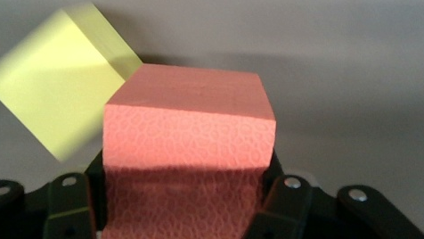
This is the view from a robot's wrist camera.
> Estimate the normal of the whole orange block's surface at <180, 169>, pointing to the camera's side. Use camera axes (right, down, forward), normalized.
x=0.03, y=0.37, z=-0.93
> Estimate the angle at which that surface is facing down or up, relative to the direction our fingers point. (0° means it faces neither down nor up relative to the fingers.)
2 deg down
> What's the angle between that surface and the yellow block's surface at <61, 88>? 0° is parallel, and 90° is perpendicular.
1 deg
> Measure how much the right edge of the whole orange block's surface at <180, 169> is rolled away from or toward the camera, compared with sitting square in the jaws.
2 deg away
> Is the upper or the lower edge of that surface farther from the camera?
lower
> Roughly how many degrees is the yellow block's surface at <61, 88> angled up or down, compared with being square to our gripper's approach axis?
2 deg down
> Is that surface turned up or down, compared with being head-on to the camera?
down
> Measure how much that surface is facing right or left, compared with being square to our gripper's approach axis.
2 deg right
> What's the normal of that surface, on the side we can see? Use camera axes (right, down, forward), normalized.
x=0.03, y=0.38, z=-0.93
